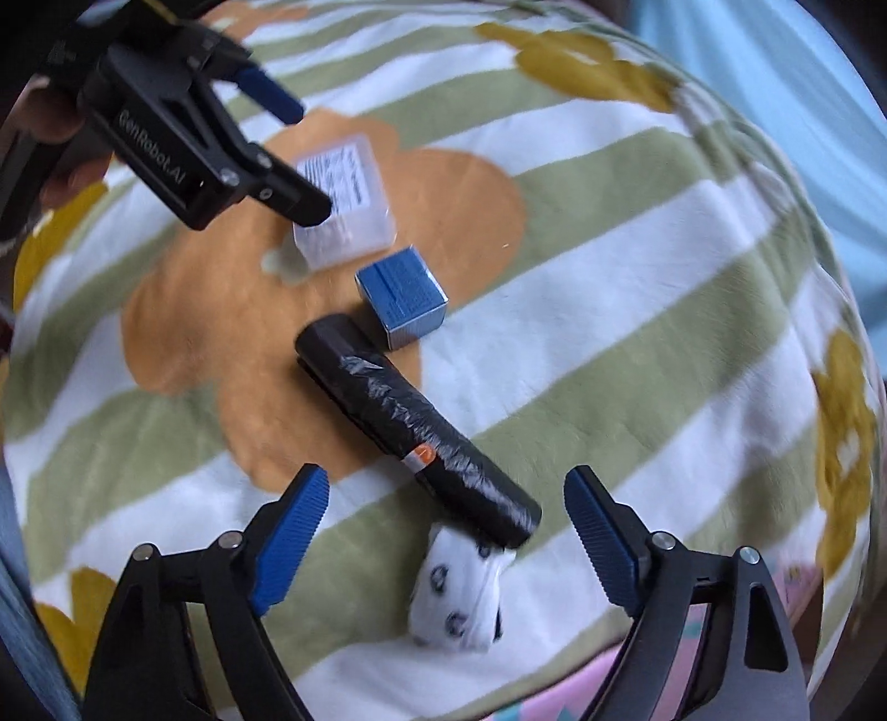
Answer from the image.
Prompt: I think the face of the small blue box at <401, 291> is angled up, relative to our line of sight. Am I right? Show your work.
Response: Normal (right, down, forward): x=0.07, y=-0.24, z=-0.97
Result: yes

